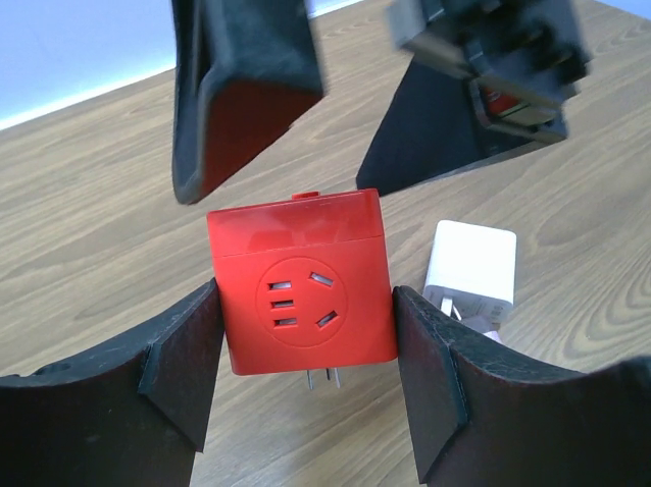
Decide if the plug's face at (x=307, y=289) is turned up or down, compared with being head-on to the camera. Down
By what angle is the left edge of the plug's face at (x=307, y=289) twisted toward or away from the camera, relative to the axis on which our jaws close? 5° away
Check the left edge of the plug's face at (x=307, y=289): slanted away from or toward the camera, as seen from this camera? Away
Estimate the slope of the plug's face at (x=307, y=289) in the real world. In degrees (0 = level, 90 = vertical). 46°
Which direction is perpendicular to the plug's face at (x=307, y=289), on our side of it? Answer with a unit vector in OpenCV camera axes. (-0.10, 0.15, -0.98)
